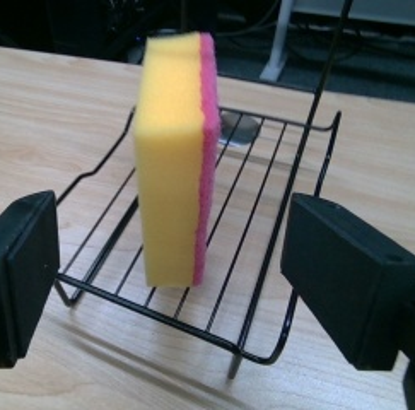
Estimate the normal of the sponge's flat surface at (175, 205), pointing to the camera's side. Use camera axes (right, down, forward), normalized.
x=0.05, y=0.75, z=-0.66
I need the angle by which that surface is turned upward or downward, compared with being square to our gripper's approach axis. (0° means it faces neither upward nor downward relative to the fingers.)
31° down.
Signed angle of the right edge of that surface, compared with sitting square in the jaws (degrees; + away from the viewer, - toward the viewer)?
-4
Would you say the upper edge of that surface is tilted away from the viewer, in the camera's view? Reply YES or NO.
NO
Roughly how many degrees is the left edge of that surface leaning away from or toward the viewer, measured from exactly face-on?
0°.
